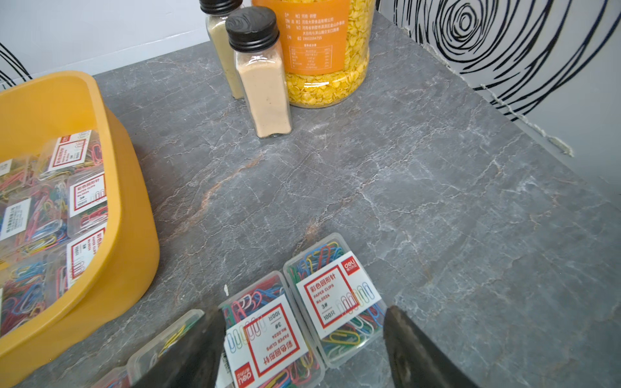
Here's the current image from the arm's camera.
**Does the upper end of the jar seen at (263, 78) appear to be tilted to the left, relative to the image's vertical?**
Yes.

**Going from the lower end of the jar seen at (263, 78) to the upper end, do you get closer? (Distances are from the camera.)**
Yes.

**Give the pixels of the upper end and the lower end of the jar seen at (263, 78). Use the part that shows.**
(245, 7) and (277, 135)

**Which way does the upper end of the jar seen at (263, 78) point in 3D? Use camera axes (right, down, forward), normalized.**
[-0.07, -0.54, -0.84]

